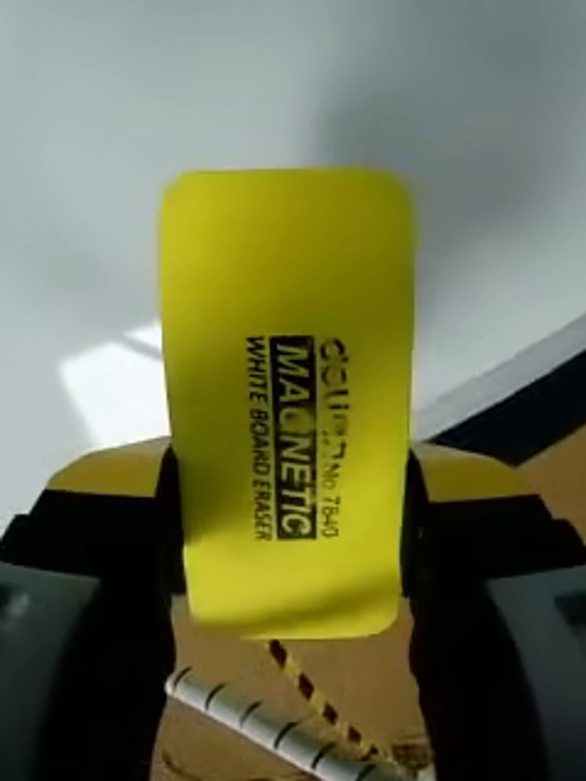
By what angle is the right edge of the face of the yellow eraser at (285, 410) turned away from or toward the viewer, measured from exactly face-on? 0 degrees
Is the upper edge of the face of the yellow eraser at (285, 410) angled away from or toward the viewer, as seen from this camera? toward the viewer
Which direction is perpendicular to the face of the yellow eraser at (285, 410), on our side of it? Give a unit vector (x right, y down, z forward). [0.02, 0.25, -0.97]
